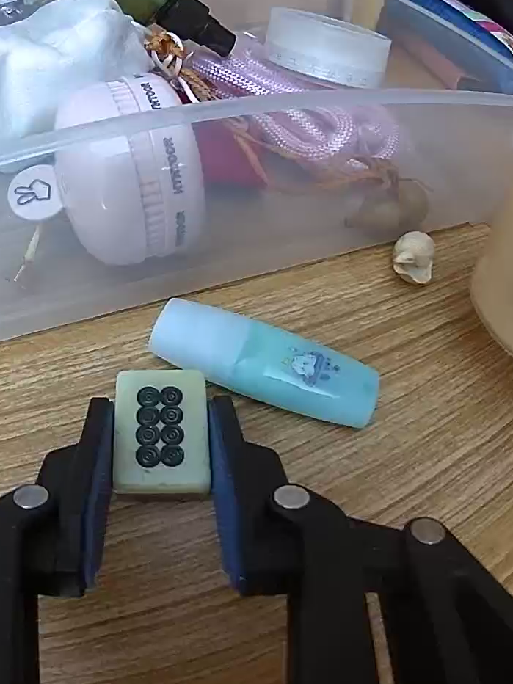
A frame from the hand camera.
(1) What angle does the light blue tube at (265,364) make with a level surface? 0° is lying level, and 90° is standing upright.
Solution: 2°
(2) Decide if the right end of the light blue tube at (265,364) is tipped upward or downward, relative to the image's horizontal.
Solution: down
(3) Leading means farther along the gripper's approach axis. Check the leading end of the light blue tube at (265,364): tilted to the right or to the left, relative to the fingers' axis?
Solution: left
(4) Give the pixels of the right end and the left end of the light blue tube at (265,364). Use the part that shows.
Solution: (375,406) and (156,322)
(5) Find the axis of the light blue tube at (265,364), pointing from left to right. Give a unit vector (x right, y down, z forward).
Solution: [0.93, 0.36, -0.02]
